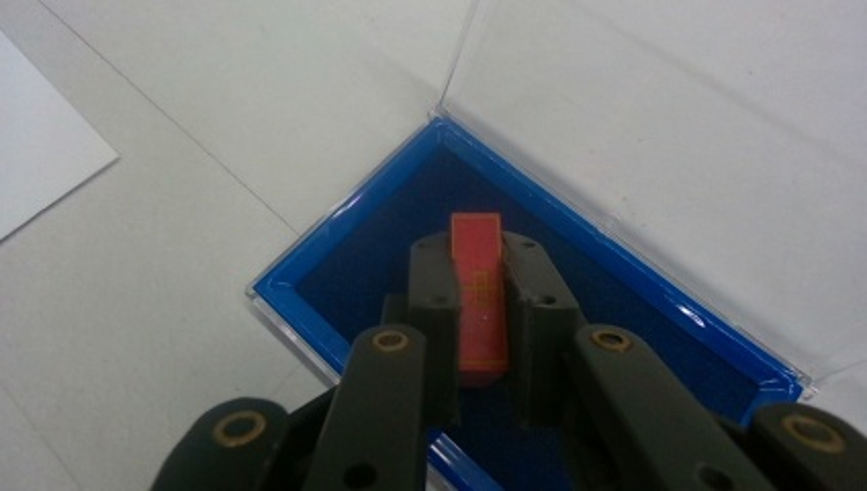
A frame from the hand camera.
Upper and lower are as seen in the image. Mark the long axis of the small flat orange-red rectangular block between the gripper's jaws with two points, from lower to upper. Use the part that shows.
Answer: (485, 385) and (476, 212)
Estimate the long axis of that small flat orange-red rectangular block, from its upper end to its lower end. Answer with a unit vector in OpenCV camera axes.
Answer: (0.01, 0.92, -0.38)
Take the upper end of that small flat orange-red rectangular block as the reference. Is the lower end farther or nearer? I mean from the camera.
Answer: Nearer
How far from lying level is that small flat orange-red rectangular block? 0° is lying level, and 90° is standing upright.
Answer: 1 deg
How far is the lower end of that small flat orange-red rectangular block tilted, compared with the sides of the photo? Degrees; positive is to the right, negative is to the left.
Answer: 3
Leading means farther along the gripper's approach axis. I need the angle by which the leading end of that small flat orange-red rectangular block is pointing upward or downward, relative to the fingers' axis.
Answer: Upward by 49 deg
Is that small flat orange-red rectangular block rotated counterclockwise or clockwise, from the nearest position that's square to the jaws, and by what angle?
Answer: Counterclockwise by 1 deg
